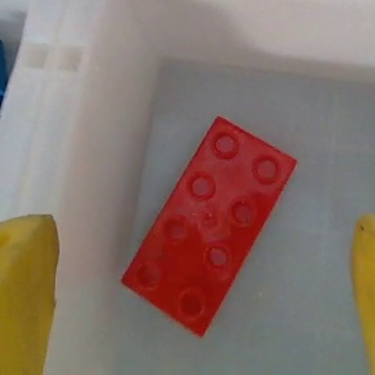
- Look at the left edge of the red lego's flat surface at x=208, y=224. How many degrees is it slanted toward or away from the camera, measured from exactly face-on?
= Away by 7 deg.
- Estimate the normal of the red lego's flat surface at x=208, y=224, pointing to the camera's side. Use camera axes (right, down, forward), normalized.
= (-0.16, -0.08, -0.98)
